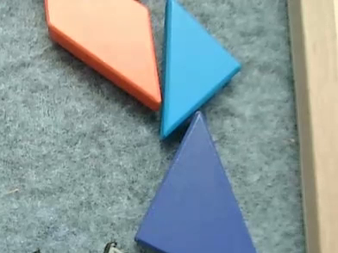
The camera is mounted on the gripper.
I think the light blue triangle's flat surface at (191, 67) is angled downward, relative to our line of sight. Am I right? No
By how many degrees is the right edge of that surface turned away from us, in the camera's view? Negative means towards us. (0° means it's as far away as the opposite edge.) 11
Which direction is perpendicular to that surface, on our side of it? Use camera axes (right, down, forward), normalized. [0.13, -0.27, -0.95]
